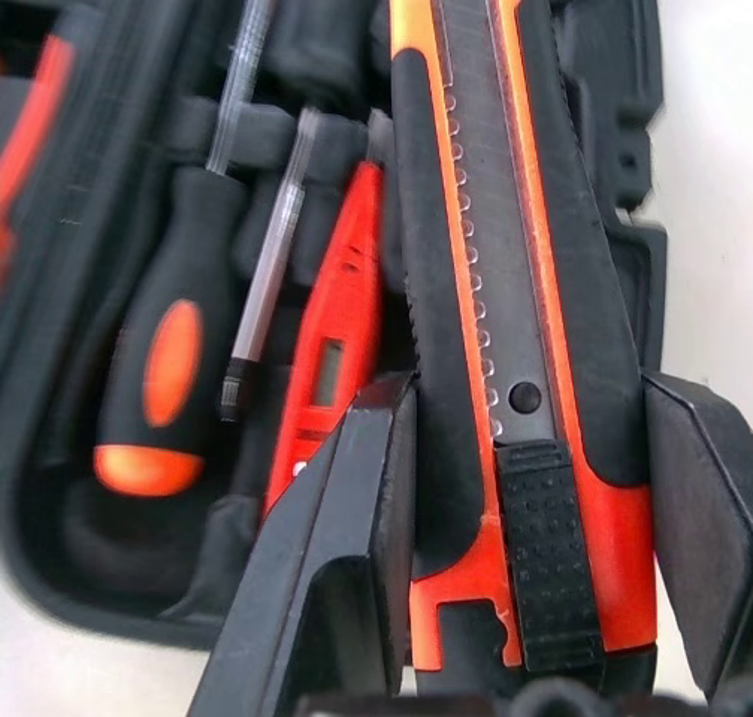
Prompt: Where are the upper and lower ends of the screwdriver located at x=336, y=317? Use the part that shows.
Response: x=389, y=115 and x=285, y=518

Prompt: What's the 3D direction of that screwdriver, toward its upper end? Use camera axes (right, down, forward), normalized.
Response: (0.21, -0.93, 0.31)

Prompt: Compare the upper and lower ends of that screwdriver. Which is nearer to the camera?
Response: Lower.

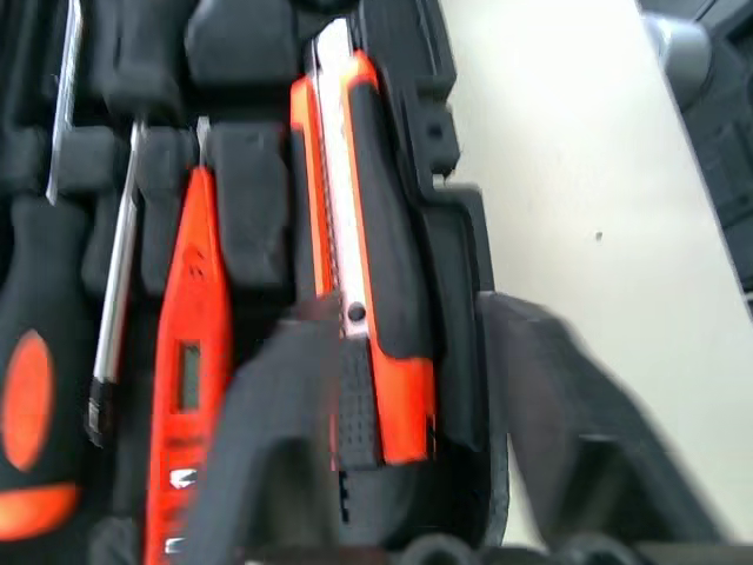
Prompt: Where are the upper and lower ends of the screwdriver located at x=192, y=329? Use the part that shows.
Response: x=211, y=119 and x=172, y=562

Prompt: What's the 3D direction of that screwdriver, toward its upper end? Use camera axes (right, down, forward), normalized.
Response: (-0.04, -0.94, 0.33)

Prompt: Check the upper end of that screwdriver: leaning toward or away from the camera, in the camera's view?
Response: Away.

